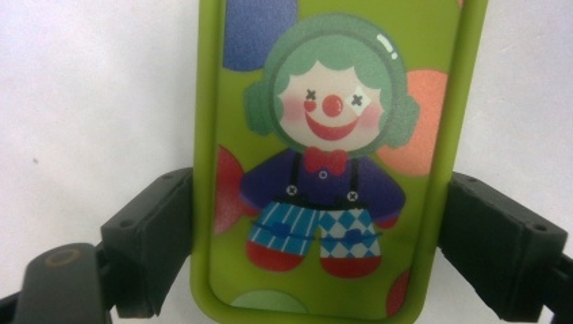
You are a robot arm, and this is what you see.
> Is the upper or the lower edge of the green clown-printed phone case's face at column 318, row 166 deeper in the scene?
Lower
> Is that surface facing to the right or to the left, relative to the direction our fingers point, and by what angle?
2° left
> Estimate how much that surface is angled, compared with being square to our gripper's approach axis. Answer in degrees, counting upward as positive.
7
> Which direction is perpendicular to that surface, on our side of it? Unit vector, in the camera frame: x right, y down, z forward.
(-0.03, 0.18, -0.98)
